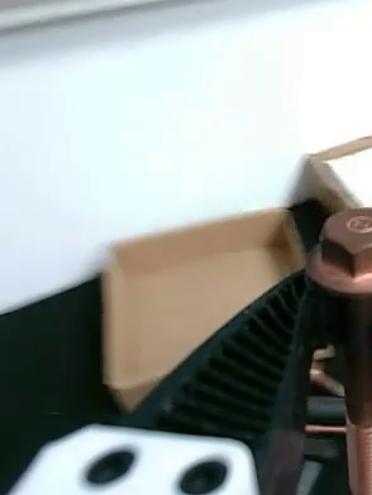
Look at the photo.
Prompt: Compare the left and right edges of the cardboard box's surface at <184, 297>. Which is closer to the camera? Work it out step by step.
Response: Normal (right, down, forward): (-0.22, -0.73, -0.65)
Result: Right

